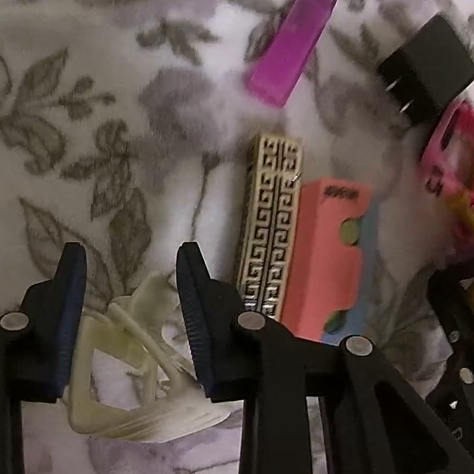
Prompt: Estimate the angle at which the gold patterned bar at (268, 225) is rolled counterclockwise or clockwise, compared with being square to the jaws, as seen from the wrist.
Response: clockwise by 11 degrees

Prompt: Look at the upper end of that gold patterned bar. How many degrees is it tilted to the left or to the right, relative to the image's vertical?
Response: to the right by 7 degrees

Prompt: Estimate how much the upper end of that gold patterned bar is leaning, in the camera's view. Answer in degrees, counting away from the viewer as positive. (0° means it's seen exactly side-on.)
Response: 5

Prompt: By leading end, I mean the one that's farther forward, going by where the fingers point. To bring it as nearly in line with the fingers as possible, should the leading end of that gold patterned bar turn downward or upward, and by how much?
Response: turn it downward by 62 degrees

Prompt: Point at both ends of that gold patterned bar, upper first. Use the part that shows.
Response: (276, 133) and (253, 316)

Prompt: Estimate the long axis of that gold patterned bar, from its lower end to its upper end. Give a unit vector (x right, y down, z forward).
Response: [0.13, -0.99, 0.05]

